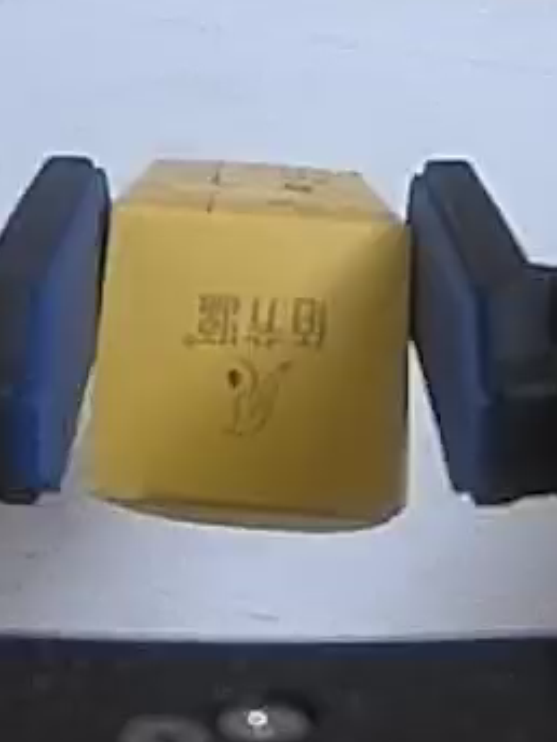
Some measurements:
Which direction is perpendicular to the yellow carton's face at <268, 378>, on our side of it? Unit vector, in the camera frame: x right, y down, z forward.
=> [-0.01, 0.14, -0.99]
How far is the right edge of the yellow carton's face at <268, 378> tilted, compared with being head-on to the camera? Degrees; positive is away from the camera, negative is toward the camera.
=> -1
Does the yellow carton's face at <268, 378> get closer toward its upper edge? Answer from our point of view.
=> Yes.
